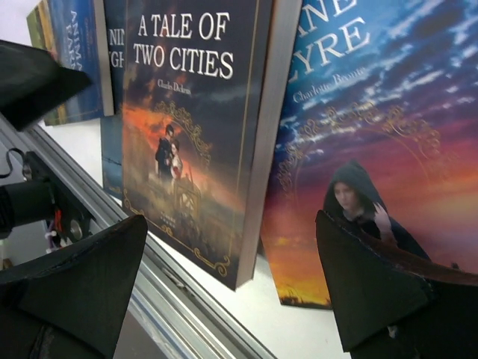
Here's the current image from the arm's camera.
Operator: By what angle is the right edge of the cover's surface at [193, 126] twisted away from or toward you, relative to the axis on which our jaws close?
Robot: toward me by 43 degrees
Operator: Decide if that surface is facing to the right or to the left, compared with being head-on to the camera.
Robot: to the left
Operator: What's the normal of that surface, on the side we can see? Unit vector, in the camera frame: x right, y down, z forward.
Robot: (-0.69, 0.19, -0.69)
